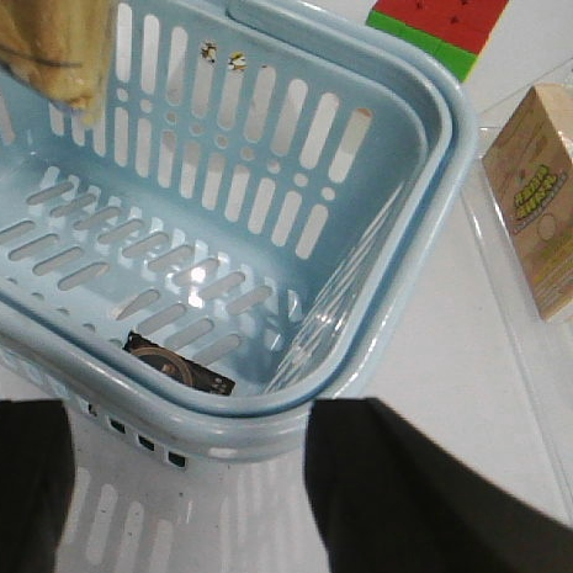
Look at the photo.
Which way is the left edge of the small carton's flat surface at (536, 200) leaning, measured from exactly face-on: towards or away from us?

Away

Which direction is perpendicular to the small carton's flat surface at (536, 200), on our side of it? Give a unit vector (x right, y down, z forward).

[-0.97, -0.02, -0.26]

